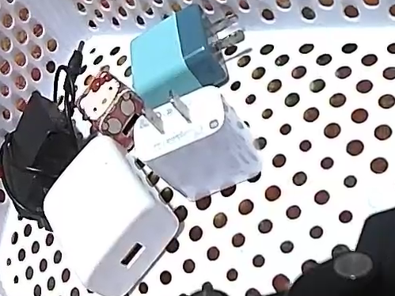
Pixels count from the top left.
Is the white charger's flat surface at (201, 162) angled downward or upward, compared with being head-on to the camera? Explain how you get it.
Normal (right, down, forward): [0.10, 0.76, -0.64]
Result: Downward

